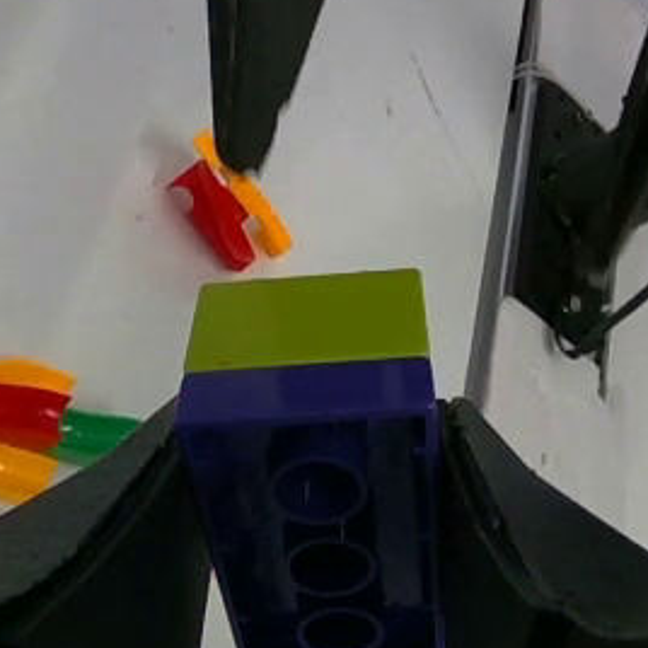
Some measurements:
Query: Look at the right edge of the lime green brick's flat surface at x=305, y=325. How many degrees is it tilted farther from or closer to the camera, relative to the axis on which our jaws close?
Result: closer to the camera by 4 deg
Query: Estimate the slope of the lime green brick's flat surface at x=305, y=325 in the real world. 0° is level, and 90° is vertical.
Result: 51 deg
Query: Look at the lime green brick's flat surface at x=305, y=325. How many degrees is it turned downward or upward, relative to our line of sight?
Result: upward by 51 deg
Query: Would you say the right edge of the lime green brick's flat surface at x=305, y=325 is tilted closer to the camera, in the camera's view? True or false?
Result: true
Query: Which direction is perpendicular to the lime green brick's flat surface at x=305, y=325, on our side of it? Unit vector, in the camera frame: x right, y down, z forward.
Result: [-0.09, -0.78, -0.62]
